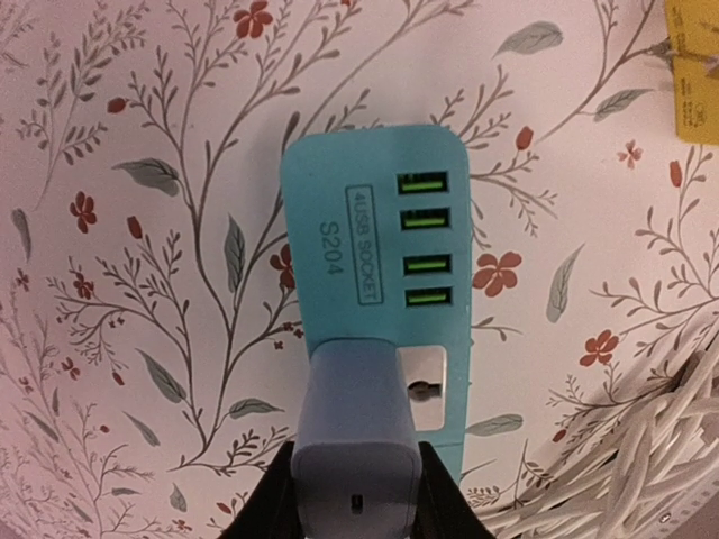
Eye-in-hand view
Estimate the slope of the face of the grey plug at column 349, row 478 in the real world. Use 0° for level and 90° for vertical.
5 degrees

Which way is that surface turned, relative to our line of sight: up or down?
Down

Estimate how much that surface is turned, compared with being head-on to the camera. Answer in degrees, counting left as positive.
4

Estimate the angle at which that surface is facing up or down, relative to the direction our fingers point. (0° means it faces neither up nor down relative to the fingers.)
Up by 11 degrees

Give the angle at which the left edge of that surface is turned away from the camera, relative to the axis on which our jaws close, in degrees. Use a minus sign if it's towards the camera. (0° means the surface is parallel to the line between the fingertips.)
2

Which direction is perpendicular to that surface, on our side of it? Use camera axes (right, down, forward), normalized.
(-0.03, 0.26, -0.97)

